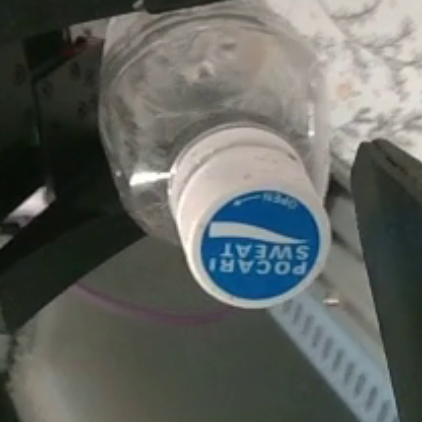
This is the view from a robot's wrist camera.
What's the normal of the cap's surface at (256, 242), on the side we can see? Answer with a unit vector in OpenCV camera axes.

[0.13, 0.45, -0.88]

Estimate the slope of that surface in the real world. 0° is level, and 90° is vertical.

67 degrees

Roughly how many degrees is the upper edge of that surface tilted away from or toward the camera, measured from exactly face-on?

toward by 29 degrees

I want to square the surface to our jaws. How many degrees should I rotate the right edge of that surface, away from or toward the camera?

turn it toward the camera by 5 degrees

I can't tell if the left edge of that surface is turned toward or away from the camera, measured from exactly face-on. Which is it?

toward

